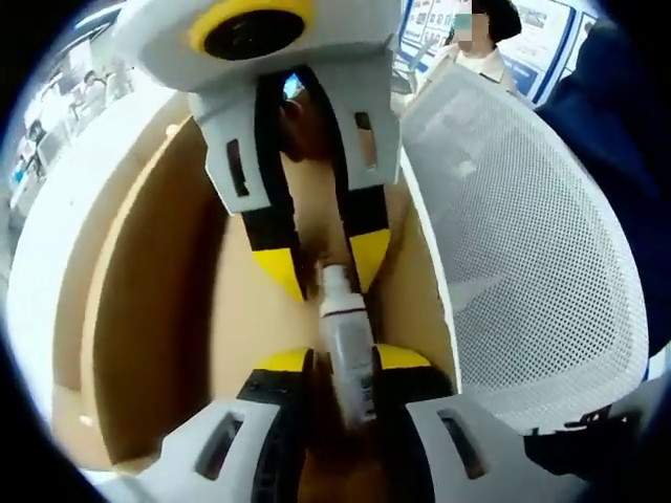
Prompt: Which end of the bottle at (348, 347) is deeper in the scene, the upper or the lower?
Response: The upper end.

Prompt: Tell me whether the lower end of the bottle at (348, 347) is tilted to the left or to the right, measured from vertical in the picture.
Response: To the right.

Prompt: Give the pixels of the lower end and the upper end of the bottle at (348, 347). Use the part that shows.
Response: (361, 427) and (335, 264)

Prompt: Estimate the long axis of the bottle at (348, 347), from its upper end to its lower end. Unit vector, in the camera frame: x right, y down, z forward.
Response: x=0.12, y=0.79, z=-0.60

